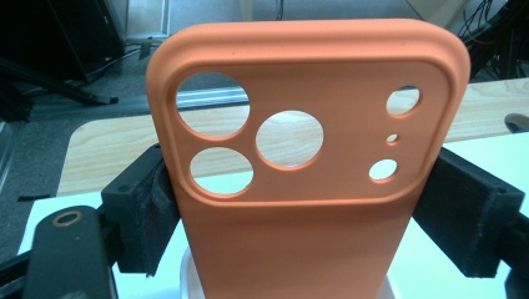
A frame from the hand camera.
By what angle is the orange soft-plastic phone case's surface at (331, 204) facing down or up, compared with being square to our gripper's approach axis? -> down by 13 deg
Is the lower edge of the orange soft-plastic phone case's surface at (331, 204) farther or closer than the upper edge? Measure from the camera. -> farther
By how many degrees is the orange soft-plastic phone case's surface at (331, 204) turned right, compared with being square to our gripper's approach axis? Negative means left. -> 0
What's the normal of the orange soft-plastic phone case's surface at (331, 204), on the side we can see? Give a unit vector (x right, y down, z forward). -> (0.01, 0.51, -0.86)
